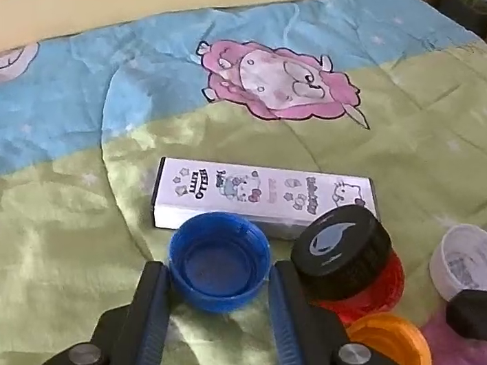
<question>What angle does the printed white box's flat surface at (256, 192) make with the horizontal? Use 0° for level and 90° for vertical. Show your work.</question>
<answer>Normal (right, down, forward): [0.10, -0.65, -0.76]
Up: [0.13, -0.65, -0.75]
Result: 2°</answer>
